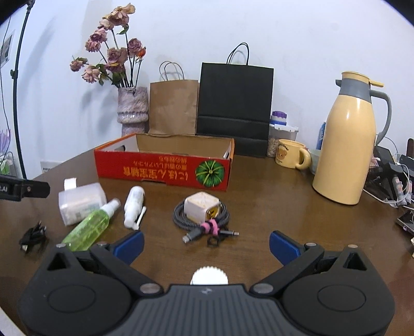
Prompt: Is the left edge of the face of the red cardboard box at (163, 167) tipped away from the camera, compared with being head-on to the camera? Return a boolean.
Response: True

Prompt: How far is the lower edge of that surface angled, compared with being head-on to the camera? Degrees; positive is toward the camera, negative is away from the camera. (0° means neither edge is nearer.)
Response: -23

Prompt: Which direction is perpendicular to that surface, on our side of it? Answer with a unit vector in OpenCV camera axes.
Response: x=-0.14, y=0.37, z=-0.92

